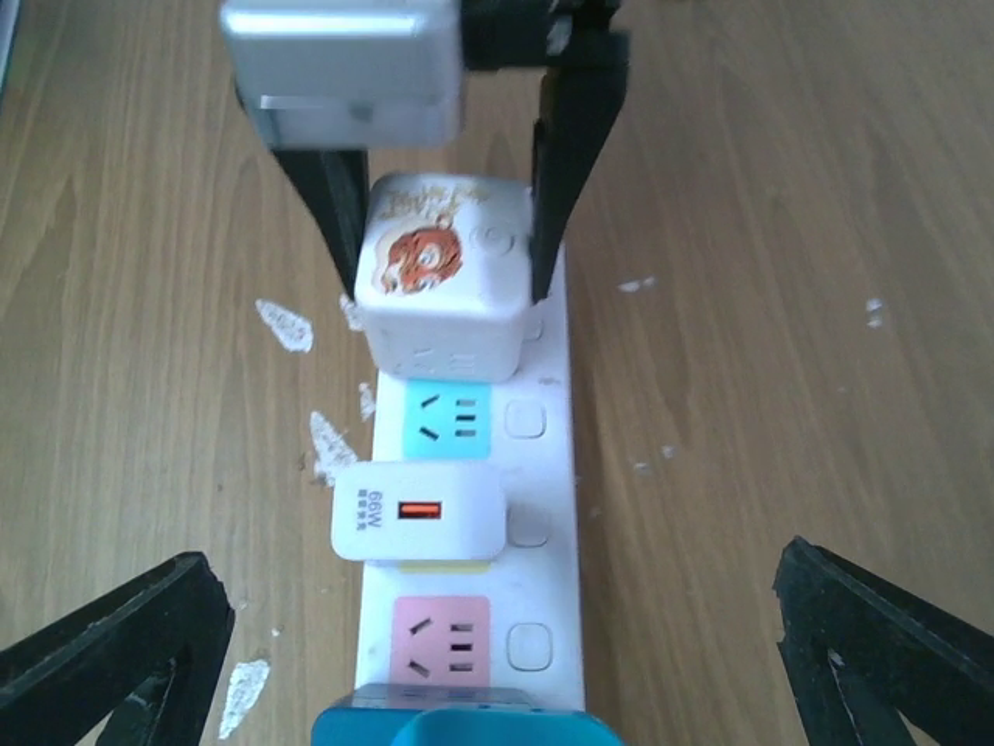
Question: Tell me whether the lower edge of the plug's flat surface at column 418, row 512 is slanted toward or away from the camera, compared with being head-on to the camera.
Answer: toward

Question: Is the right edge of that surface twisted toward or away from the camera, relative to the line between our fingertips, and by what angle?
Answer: 3° away

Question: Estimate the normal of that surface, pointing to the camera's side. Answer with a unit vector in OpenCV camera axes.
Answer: [0.05, -0.36, -0.93]

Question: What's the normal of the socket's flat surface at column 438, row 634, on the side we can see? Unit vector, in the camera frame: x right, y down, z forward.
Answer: [0.08, -0.41, -0.91]

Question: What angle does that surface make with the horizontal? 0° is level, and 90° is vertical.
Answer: 3°

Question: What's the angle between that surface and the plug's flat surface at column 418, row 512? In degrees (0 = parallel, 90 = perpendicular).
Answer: 4°

